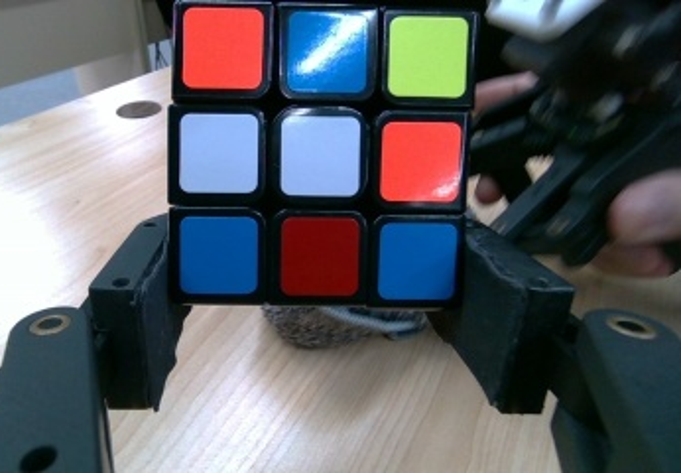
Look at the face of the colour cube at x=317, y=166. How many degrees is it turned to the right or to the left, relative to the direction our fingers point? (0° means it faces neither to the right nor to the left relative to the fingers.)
2° left
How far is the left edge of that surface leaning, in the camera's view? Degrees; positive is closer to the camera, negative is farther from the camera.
5
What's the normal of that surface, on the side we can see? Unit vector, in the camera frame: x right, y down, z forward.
(0.15, 0.09, -0.99)
